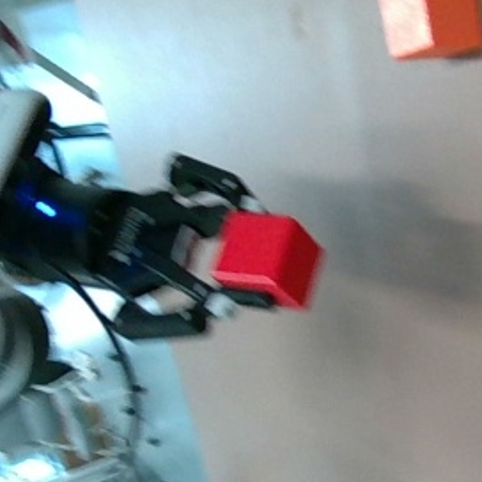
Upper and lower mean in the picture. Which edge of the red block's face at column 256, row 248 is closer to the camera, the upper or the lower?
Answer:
The lower edge.
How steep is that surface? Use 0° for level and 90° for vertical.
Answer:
52 deg.
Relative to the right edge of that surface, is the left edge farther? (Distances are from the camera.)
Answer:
Yep.
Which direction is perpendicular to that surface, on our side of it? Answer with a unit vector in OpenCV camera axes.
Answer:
x=-0.53, y=-0.50, z=-0.69
